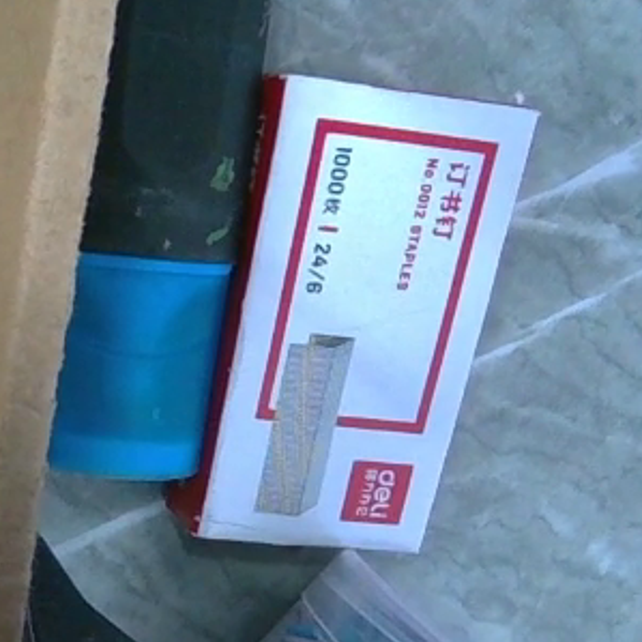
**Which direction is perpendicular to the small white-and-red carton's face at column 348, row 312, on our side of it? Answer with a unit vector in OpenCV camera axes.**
(0.40, 0.20, -0.89)

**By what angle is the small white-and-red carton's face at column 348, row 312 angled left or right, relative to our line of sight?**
Right by 26°.

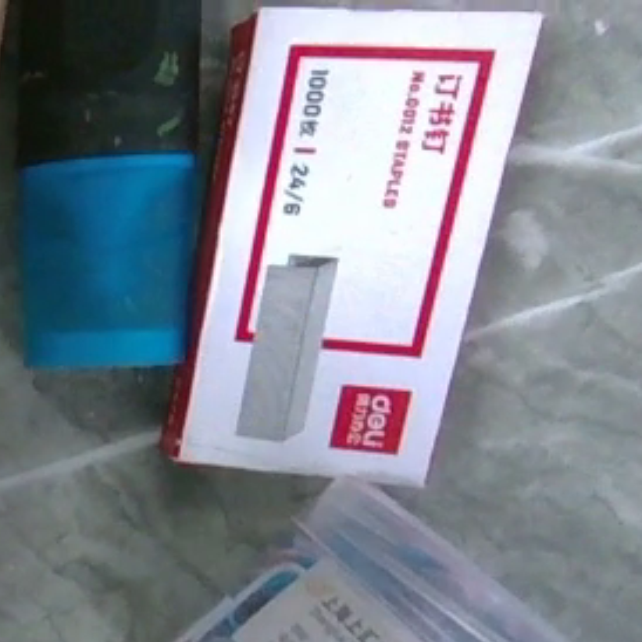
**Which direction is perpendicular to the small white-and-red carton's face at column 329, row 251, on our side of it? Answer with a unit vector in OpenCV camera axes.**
(0.24, 0.04, -0.97)

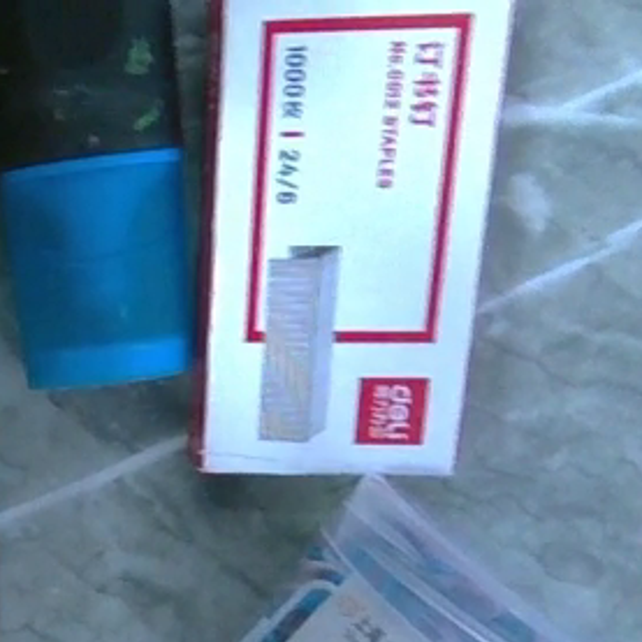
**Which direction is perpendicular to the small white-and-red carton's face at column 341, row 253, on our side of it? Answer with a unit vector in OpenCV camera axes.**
(0.18, 0.10, -0.98)

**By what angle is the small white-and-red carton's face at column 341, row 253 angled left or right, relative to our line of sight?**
Right by 12°.

